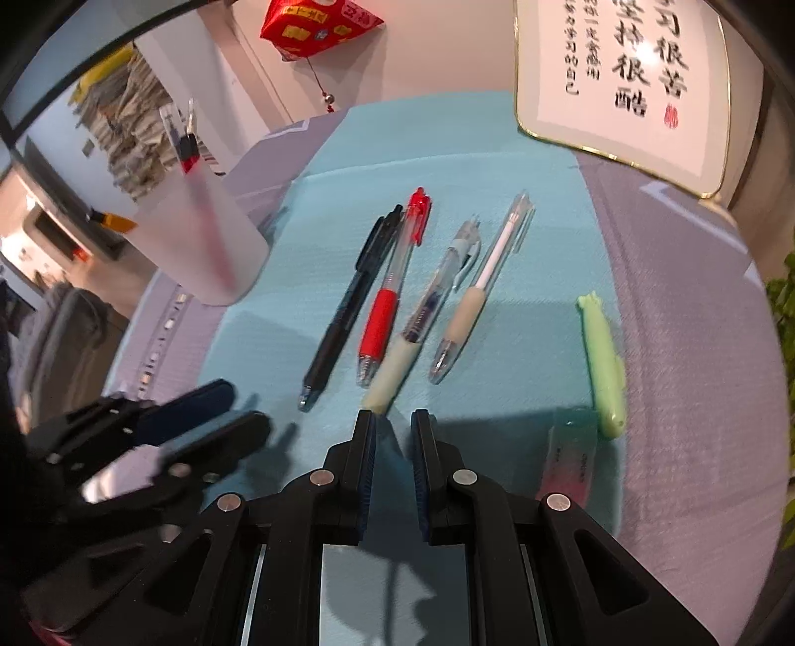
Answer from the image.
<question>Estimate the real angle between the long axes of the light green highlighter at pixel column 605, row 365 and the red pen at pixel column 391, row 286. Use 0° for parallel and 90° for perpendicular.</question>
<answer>12°</answer>
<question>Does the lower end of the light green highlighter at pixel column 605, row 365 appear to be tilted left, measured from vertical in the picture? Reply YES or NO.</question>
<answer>NO</answer>
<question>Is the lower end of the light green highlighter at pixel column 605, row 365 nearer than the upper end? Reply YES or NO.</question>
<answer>YES</answer>
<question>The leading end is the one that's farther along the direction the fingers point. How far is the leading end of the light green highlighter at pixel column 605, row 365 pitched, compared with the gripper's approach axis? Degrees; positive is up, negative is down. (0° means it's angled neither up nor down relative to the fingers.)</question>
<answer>47</answer>
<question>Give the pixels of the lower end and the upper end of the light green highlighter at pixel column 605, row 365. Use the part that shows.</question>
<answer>column 615, row 438 and column 587, row 294</answer>
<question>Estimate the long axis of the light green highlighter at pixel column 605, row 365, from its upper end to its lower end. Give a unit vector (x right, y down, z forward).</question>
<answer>(-0.08, 0.86, -0.51)</answer>
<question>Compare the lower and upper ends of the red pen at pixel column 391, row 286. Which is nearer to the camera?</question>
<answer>The lower end</answer>
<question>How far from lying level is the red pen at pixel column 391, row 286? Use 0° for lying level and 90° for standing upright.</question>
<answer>1°</answer>
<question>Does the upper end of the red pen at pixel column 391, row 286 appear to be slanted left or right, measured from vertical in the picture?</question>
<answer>Right</answer>
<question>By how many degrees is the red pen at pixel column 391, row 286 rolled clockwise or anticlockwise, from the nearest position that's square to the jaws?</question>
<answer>19° clockwise</answer>
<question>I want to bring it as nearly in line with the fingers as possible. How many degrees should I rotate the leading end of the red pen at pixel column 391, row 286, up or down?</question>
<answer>Turn it 52° down</answer>
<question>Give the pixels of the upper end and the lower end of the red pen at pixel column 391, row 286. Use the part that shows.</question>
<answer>column 426, row 189 and column 359, row 385</answer>
